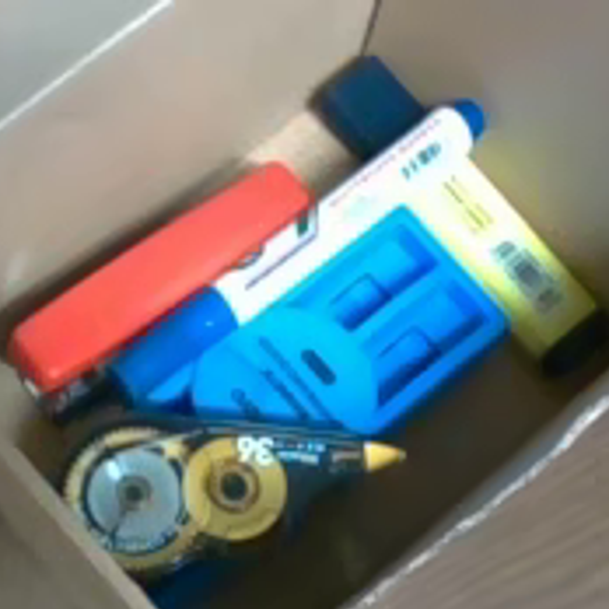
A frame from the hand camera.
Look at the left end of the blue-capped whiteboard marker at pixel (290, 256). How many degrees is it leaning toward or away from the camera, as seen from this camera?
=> 30° toward
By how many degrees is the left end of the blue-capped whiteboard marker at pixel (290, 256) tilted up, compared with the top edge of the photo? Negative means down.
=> -37
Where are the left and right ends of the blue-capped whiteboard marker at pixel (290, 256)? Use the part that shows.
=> (114, 387) and (483, 113)
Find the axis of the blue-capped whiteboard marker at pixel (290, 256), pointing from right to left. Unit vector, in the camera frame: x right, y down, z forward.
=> [-0.71, 0.52, -0.48]
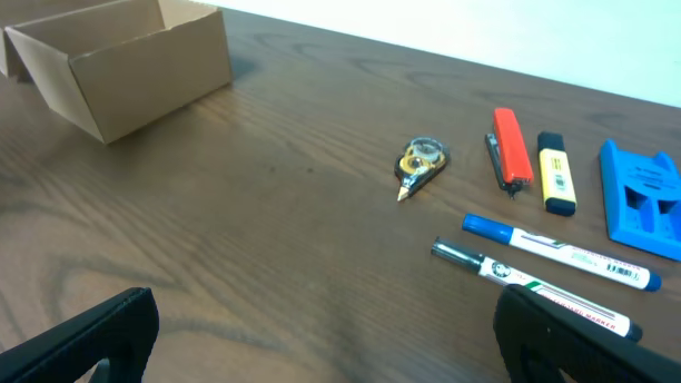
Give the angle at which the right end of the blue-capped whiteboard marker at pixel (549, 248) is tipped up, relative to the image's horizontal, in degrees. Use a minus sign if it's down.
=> -18
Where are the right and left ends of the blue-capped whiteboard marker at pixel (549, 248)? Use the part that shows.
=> (661, 285) and (463, 220)
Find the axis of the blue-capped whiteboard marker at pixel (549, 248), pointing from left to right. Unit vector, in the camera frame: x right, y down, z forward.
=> [0.91, 0.31, -0.28]
